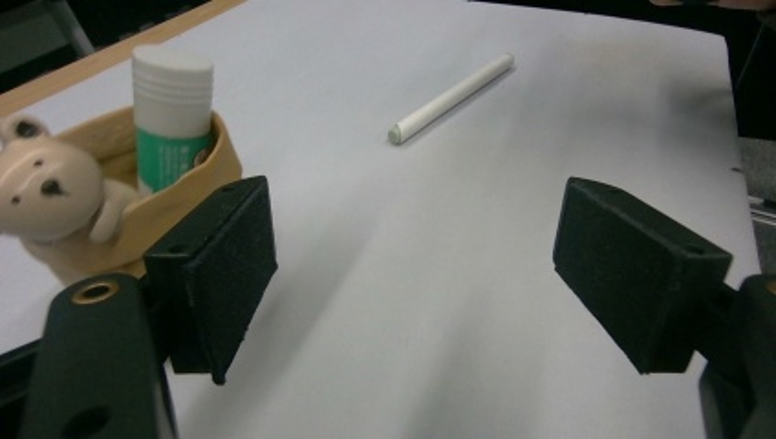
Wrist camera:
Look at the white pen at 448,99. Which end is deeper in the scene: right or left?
The right end.

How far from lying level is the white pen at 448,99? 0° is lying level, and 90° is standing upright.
0°.

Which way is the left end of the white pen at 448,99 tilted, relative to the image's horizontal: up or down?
Down.

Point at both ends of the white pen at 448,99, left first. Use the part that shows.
389,139 and 513,56

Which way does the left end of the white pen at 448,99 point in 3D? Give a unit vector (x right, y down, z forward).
(-0.69, 0.55, -0.47)

